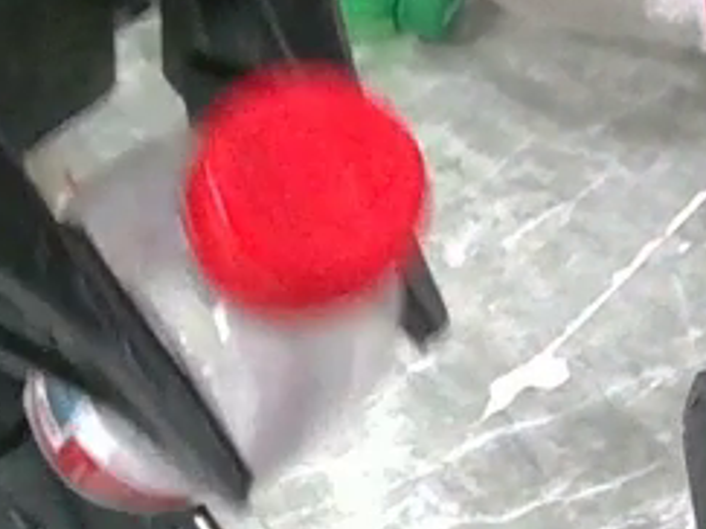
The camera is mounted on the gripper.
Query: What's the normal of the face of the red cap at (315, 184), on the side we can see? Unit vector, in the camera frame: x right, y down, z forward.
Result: (0.16, -0.33, -0.93)
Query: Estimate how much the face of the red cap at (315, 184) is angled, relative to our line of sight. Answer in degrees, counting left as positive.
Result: -8
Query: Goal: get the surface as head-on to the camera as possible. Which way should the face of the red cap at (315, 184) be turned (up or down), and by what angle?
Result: turn it 23° down
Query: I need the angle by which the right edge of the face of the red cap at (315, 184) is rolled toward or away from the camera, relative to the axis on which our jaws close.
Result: 10° away
